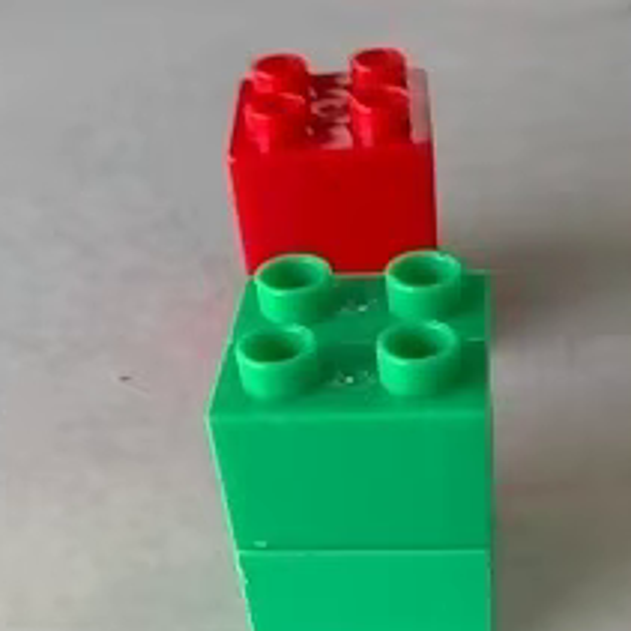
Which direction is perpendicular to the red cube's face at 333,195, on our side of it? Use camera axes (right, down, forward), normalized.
[-0.02, 0.32, -0.95]

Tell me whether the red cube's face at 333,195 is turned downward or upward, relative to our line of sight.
down

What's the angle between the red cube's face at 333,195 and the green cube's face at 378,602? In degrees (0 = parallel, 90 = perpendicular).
13°

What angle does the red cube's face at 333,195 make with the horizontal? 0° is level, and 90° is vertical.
78°

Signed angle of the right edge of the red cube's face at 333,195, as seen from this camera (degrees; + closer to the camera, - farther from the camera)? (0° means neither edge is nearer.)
0

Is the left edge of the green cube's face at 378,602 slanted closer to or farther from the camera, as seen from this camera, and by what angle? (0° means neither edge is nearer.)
farther by 4°

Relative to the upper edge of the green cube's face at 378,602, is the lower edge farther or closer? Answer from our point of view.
farther

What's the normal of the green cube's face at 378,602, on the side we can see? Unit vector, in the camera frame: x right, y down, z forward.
[-0.09, 0.50, -0.86]

